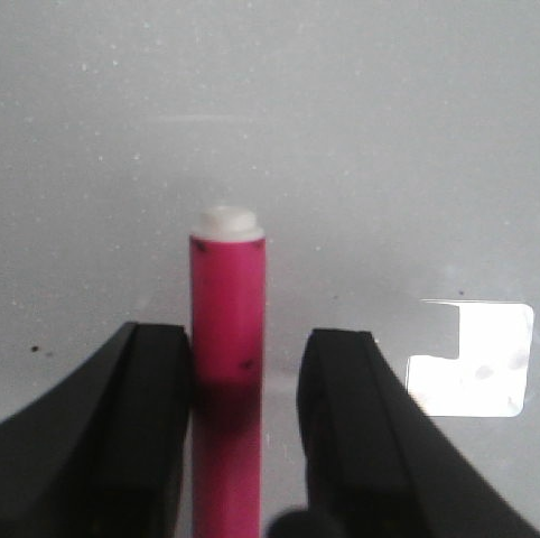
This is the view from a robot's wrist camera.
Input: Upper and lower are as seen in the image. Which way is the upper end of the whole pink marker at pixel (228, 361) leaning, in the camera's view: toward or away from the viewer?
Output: Toward.
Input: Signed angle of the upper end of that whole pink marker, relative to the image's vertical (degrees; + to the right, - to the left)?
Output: 0
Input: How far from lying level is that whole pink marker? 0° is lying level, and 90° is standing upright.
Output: 4°.
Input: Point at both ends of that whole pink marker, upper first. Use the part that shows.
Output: (229, 206) and (227, 537)
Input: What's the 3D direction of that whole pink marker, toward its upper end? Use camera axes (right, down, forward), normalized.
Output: [0.02, -0.96, -0.28]
